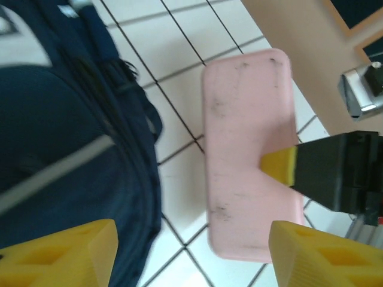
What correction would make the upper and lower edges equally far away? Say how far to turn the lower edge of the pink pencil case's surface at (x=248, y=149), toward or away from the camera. turn it 6 degrees away from the camera
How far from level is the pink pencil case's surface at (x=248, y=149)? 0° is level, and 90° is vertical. 47 degrees
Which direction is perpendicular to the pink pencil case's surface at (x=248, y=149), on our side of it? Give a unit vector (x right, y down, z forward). x=-0.32, y=-0.13, z=-0.94
